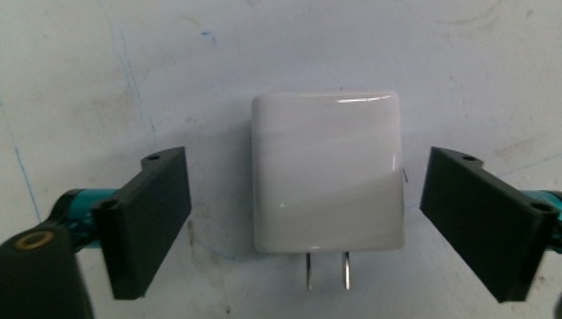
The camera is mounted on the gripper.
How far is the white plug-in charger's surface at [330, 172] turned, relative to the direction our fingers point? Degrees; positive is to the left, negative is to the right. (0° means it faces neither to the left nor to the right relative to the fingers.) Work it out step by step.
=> Normal (right, down, forward): [-0.03, -0.01, -1.00]
Fingers: [0.00, -0.30, 0.95]
Result: 2
